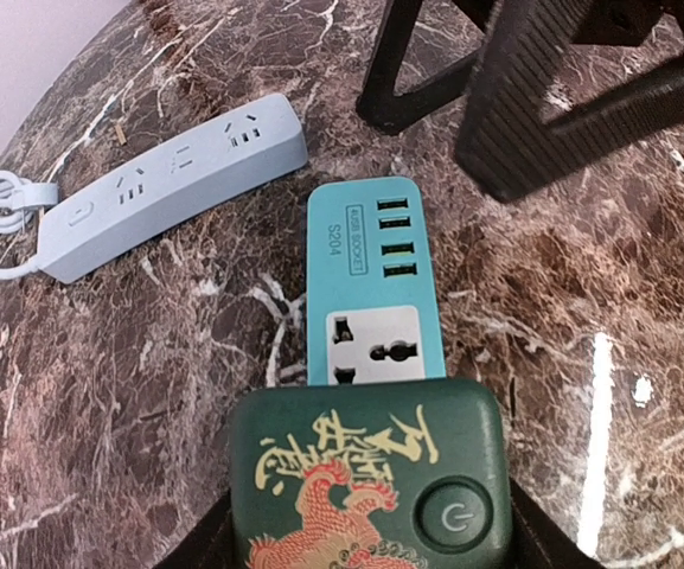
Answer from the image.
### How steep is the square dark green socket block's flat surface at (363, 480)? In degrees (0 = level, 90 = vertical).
4°

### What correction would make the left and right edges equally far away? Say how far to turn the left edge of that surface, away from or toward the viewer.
turn it toward the viewer by 1°

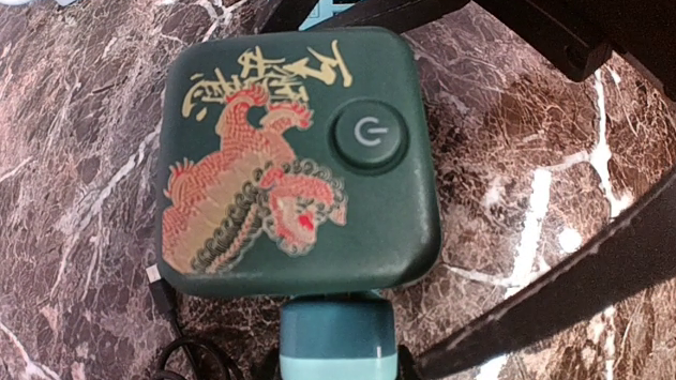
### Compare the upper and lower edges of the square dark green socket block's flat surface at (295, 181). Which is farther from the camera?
upper

